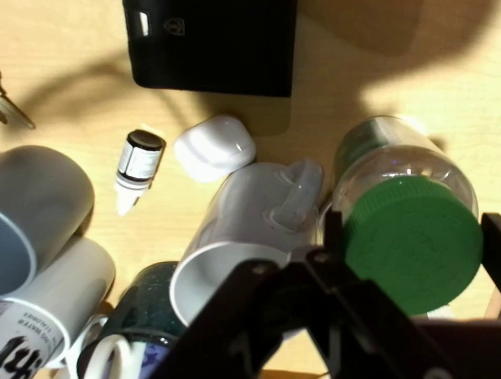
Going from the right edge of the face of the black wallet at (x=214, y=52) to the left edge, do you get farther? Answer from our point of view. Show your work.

Normal (right, down, forward): x=-0.10, y=0.41, z=-0.90
Result: Yes

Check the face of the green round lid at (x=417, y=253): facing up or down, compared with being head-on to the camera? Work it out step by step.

Normal (right, down, forward): x=-0.17, y=0.30, z=-0.94
Result: Down

